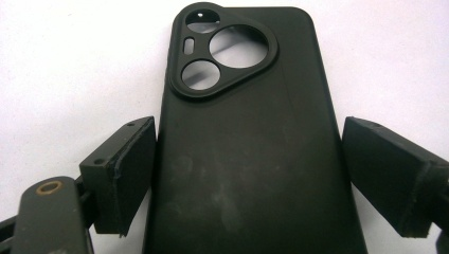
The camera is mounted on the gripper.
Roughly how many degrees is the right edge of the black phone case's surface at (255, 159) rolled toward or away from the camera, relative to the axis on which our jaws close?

1° toward

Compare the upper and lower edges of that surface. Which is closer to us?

lower

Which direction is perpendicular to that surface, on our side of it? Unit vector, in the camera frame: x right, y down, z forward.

(-0.01, -0.41, -0.91)

